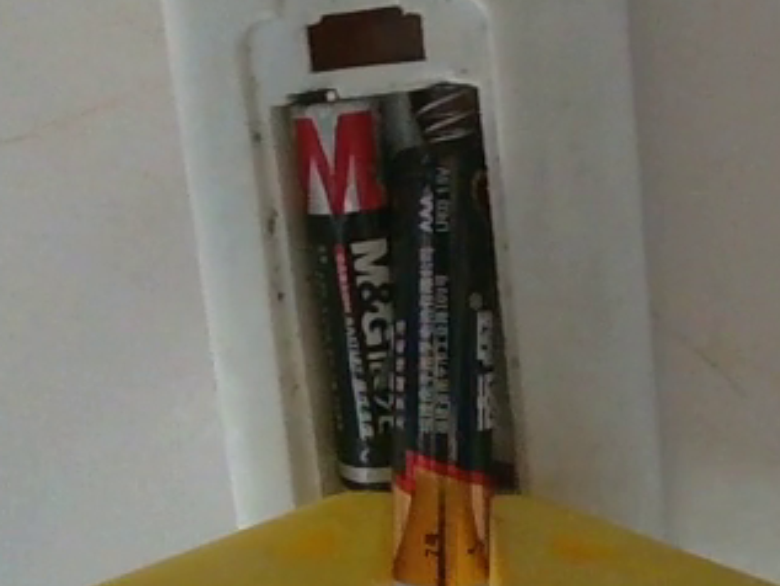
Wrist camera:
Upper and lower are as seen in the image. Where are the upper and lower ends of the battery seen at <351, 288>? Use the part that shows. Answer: <333, 93> and <370, 490>
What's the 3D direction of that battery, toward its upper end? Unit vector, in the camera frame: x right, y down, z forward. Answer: [-0.09, -0.96, -0.25]
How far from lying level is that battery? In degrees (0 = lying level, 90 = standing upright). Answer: 0 degrees
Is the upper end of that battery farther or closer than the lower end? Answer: closer
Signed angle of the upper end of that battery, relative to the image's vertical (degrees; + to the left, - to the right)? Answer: 5
